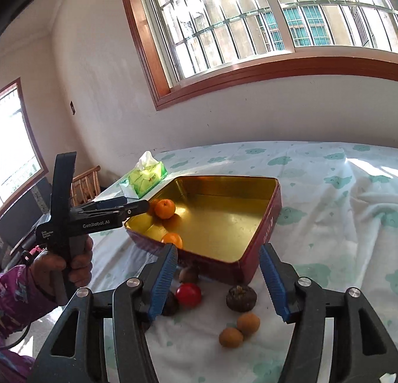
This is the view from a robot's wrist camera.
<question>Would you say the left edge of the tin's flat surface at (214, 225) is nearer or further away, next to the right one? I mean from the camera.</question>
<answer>further away</answer>
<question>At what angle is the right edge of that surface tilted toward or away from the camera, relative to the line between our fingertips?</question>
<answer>15° toward the camera</answer>
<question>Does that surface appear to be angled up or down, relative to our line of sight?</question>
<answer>up</answer>
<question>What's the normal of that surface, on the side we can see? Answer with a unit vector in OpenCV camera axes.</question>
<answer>x=-0.32, y=-0.82, z=-0.47</answer>
